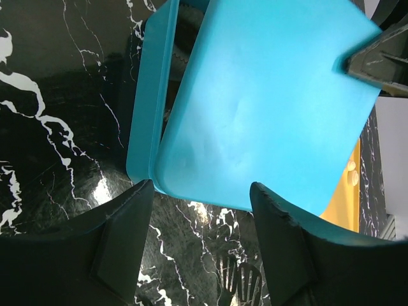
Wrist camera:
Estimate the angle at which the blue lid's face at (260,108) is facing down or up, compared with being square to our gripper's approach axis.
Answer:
Up by 33 deg
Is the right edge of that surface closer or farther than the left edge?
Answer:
Farther
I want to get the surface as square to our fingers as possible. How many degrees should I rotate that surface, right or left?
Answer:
Turn it left by 26 deg
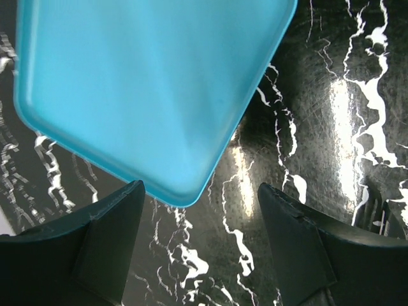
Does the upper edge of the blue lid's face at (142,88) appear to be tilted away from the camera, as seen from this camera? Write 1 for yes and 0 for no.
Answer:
0
